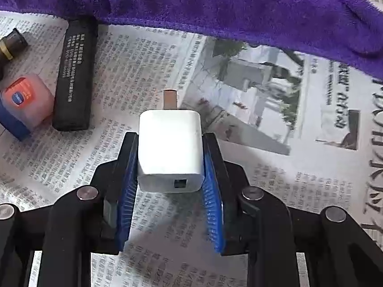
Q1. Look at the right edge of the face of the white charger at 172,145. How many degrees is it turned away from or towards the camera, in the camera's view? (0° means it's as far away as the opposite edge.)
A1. Towards by 7°

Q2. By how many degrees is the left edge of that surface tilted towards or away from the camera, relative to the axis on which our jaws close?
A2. Away by 7°

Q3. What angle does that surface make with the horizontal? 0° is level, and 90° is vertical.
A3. 4°

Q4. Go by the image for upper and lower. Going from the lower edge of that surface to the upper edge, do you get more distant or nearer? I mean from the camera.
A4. More distant

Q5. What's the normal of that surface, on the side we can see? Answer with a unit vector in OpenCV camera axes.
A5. [-0.06, -0.41, -0.91]

